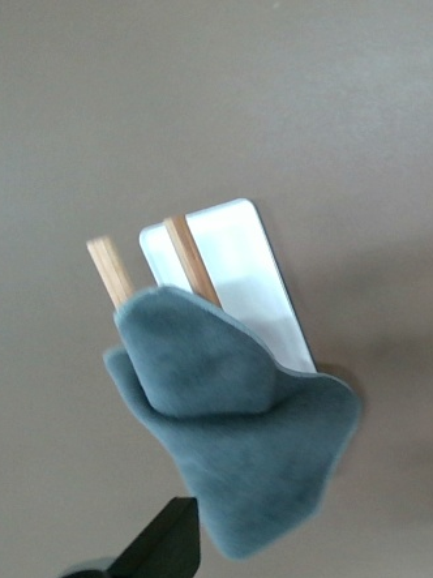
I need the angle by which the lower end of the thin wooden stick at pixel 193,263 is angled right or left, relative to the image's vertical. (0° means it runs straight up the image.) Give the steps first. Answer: Ends: lower 213,308; upper 172,217
Result: right by 24 degrees
